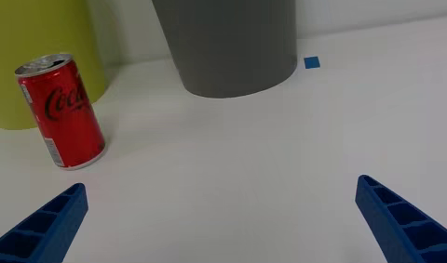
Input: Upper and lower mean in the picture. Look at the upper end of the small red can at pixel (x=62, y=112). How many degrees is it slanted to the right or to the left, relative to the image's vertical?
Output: 23° to the left
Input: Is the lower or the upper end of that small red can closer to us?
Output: the upper end
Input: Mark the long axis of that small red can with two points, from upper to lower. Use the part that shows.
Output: (x=40, y=58) and (x=85, y=165)
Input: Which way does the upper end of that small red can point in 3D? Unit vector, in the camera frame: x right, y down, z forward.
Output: (-0.18, -0.84, -0.52)
